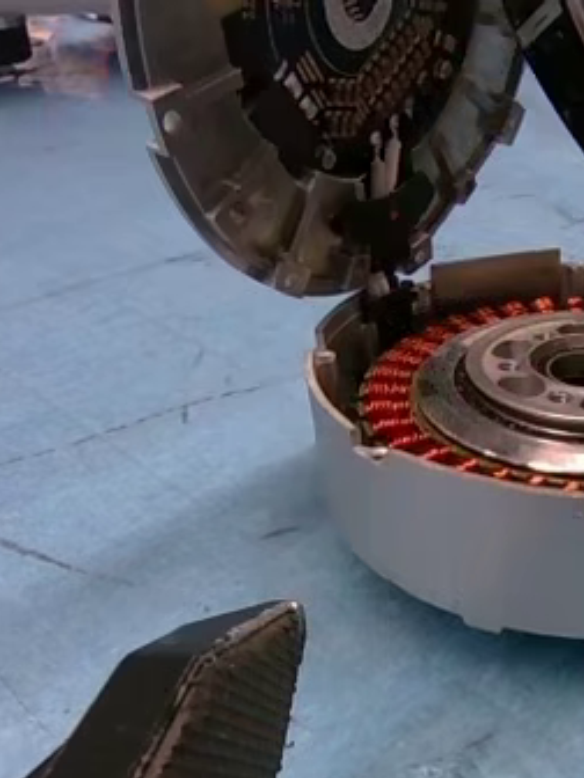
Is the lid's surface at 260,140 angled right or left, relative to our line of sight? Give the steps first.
Normal (right, down, forward): x=0.79, y=0.22, z=-0.57
Result: right
